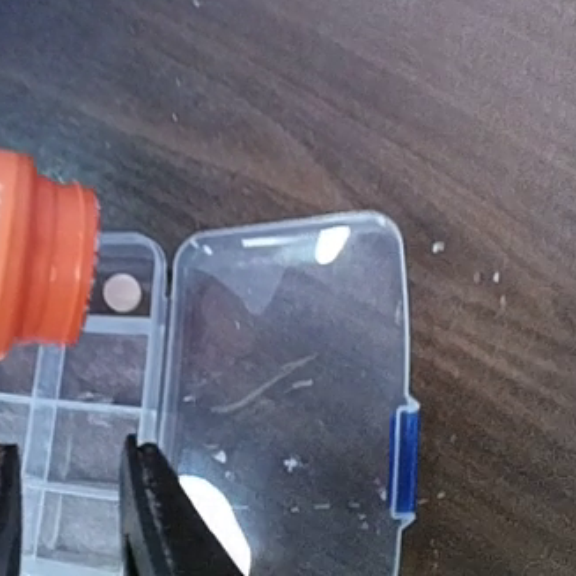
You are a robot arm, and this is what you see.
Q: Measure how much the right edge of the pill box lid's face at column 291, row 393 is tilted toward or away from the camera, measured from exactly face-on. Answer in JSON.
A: {"direction": "away", "degrees": 3}
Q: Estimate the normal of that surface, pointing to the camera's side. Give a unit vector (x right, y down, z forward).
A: [0.03, -0.26, -0.96]
